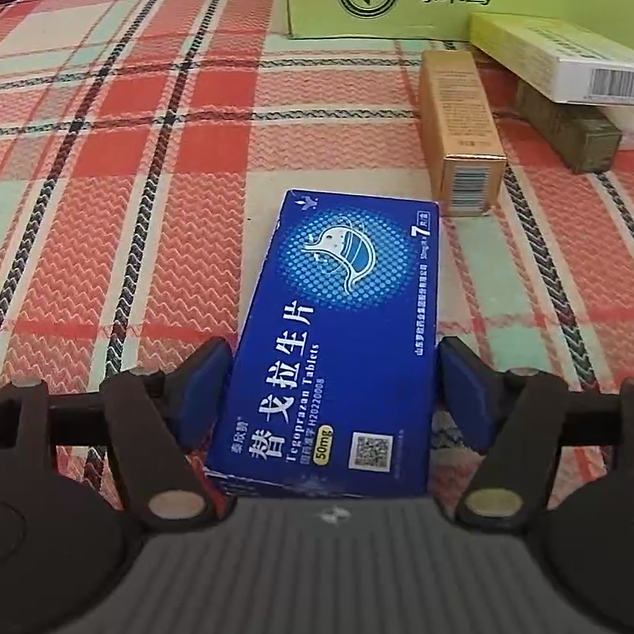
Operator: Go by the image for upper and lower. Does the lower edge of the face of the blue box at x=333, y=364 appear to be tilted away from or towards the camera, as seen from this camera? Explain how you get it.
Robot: Normal (right, down, forward): (0.00, -0.54, -0.84)
Result: towards
